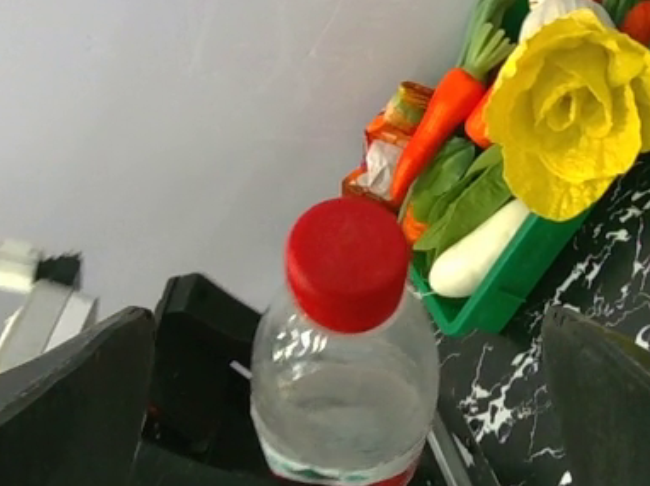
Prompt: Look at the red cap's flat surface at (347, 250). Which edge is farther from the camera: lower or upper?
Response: the upper edge

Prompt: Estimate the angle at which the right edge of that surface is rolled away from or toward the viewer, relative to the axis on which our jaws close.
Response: away from the viewer by 2 deg

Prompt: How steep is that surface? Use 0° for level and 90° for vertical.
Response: 57 deg

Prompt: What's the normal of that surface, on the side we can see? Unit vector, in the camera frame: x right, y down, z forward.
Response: x=-0.02, y=-0.48, z=-0.88

